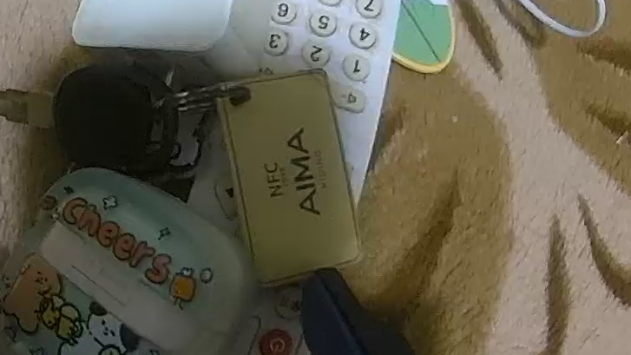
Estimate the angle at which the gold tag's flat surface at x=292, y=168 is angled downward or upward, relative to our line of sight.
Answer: 6 degrees upward
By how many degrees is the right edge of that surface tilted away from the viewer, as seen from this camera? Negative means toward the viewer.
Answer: 15
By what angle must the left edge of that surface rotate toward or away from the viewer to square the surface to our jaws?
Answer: turn it 2 degrees toward the viewer
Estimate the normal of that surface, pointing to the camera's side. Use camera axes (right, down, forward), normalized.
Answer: [0.29, -0.08, -0.95]
